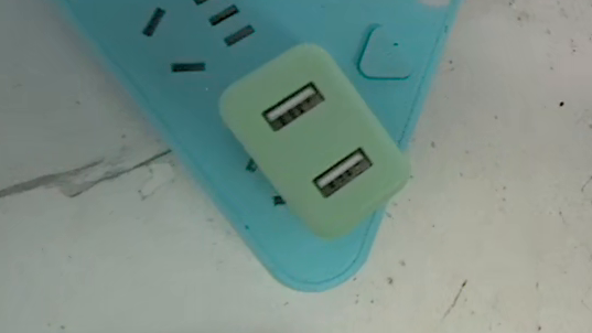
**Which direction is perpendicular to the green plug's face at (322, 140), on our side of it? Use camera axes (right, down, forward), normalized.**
(-0.02, -0.01, -1.00)

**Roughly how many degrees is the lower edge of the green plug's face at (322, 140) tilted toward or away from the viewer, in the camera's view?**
Toward the viewer by 2°.

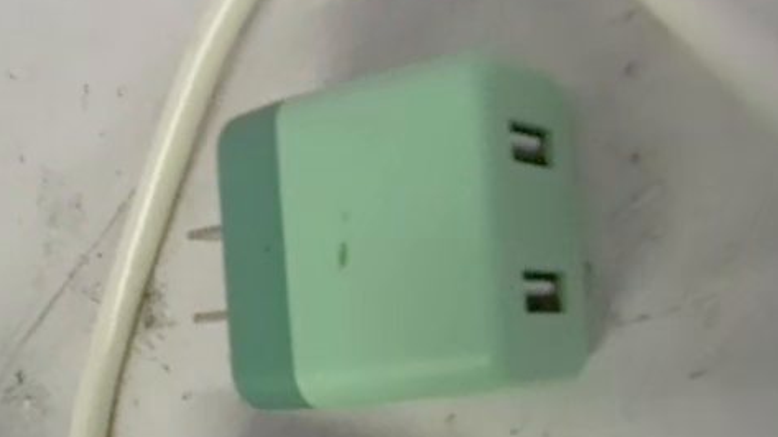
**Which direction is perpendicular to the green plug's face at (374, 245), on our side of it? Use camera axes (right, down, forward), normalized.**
(-0.54, -0.07, -0.84)

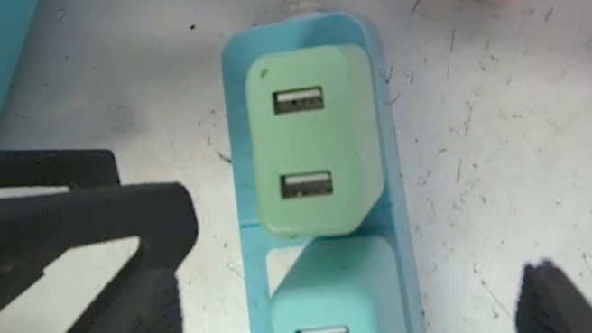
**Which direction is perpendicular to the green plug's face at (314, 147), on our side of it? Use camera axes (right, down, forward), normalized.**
(-0.24, 0.21, -0.95)

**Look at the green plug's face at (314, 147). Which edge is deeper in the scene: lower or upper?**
The lower edge.

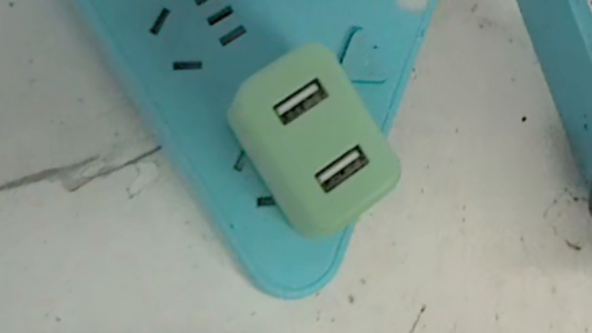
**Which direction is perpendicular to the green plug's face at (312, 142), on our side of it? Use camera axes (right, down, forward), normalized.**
(0.11, -0.06, -0.99)

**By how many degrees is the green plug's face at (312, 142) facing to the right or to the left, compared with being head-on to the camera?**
To the right by 7°.

